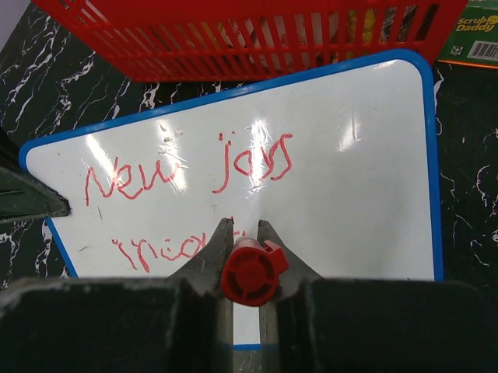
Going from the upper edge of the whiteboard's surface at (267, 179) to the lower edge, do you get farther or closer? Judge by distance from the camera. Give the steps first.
Normal (right, down, forward): x=-0.20, y=0.30, z=-0.93
Result: Farther.
